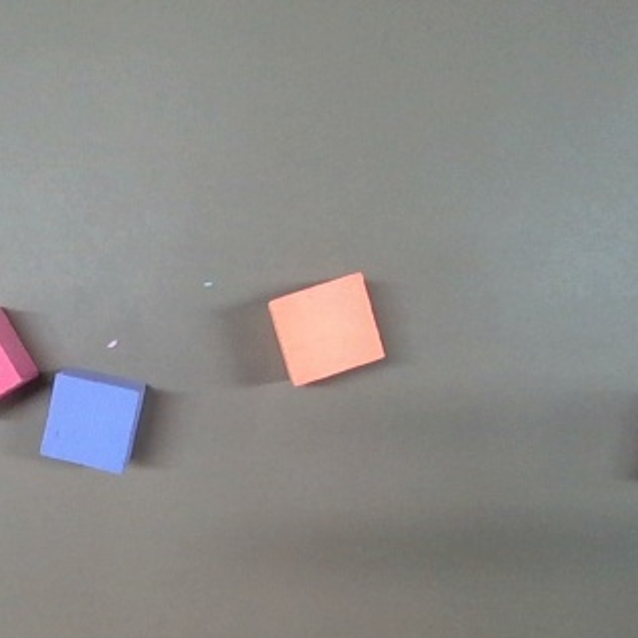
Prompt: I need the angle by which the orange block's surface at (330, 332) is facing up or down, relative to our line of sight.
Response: down by 1°

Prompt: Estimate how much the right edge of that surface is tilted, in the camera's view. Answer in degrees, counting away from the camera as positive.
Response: 7

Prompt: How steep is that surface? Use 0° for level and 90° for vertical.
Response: 1°

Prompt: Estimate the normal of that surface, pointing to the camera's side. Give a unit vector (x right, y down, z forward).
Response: [0.11, -0.01, -0.99]

